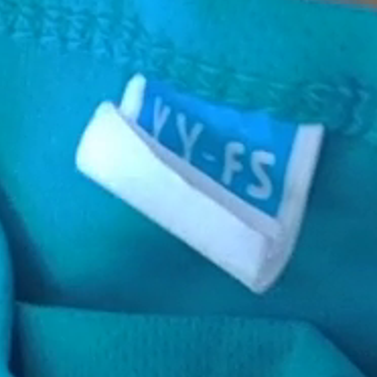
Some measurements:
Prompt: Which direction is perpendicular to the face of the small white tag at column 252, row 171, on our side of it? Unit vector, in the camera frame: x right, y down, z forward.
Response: [-0.44, -0.10, -0.89]

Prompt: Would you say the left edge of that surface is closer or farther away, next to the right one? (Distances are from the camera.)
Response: Farther away.

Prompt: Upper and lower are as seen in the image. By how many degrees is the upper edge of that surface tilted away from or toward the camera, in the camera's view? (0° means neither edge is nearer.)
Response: Away by 7°.

